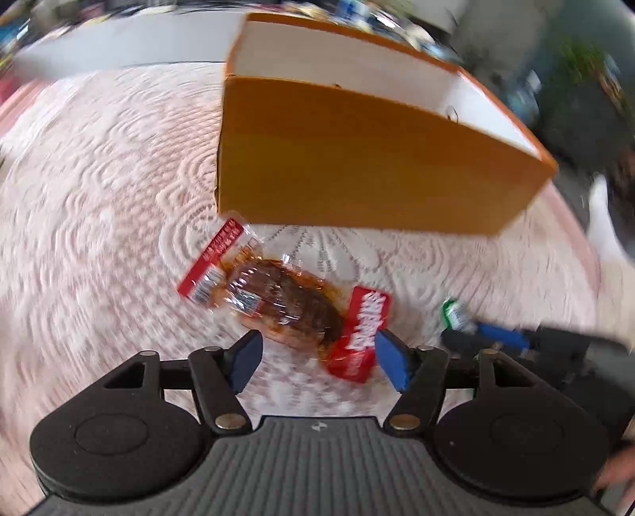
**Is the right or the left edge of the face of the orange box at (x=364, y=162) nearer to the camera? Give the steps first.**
Normal (right, down, forward): [0.15, 0.79, -0.59]
Result: left

